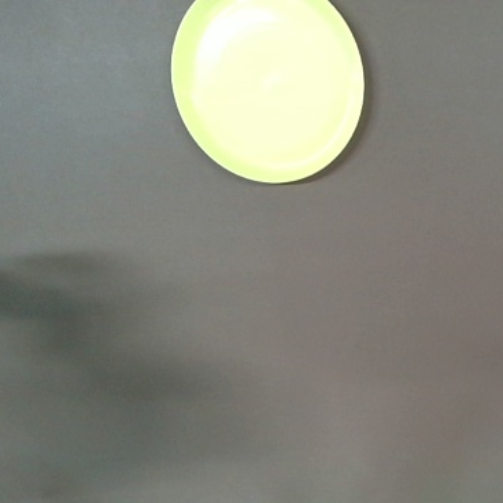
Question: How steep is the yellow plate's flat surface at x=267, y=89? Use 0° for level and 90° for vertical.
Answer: 1°

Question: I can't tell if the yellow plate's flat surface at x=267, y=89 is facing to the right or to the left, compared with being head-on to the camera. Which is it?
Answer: to the left

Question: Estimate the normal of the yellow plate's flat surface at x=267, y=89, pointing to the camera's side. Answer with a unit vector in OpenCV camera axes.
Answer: [-0.26, 0.23, -0.94]

